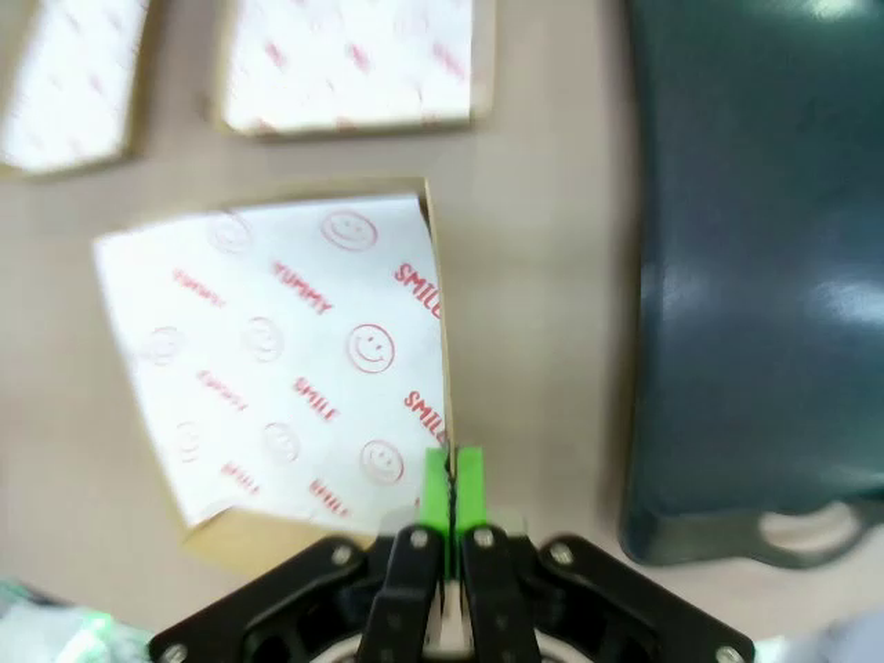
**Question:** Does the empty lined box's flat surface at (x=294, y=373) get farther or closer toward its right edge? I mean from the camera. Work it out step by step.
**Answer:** Normal (right, down, forward): [-0.14, 0.21, -0.97]
Result: Closer.

